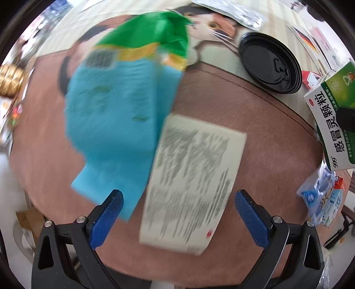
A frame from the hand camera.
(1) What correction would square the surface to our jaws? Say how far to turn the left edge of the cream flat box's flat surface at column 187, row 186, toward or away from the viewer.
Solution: turn it toward the viewer by 4 degrees
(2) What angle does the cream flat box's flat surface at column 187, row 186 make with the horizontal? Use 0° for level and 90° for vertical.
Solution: 3 degrees
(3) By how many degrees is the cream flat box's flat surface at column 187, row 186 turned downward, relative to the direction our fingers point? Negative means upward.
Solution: -15
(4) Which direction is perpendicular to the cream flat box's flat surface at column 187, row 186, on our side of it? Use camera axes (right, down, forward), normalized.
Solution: x=-0.06, y=-0.04, z=-1.00
